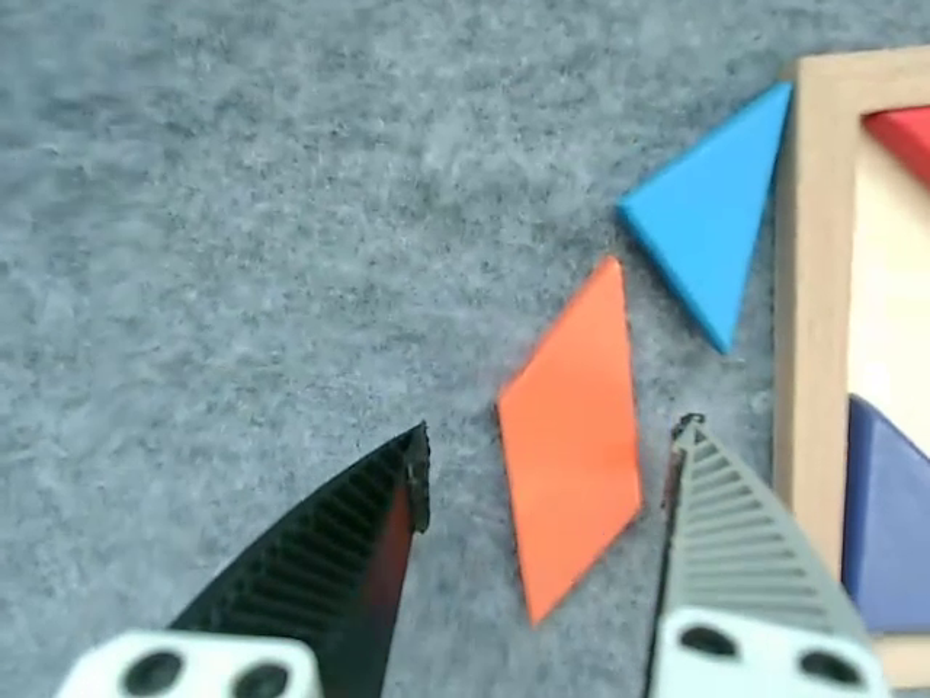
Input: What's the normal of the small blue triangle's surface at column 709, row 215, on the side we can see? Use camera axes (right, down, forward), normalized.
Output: x=0.00, y=0.15, z=-0.99
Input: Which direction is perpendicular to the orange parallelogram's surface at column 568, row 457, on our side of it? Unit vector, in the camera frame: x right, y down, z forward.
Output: x=0.06, y=0.17, z=-0.98
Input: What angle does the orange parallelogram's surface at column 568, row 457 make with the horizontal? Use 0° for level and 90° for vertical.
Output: 6 degrees.
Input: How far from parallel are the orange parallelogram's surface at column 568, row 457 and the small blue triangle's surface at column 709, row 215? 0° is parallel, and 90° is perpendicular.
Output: 4 degrees.
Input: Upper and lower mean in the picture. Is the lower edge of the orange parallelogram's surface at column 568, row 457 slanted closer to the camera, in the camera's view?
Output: No.
